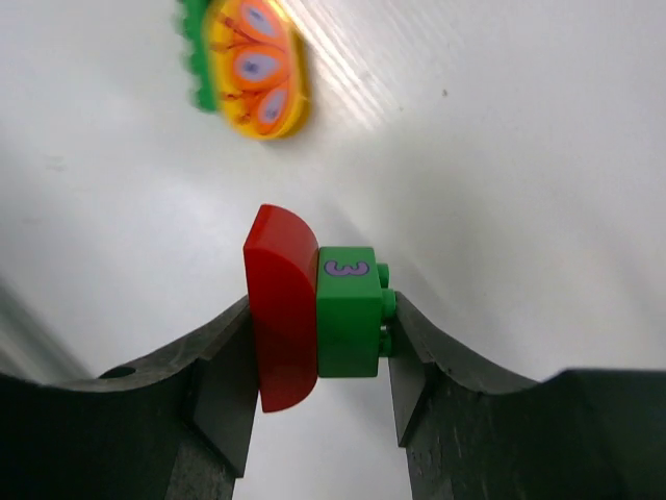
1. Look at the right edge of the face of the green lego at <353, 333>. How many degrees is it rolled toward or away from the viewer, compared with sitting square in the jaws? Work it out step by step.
Normal (right, down, forward): x=0.03, y=0.46, z=-0.89
Line between the fingertips: x=1.00, y=0.00, z=-0.03
Result: away by 3 degrees
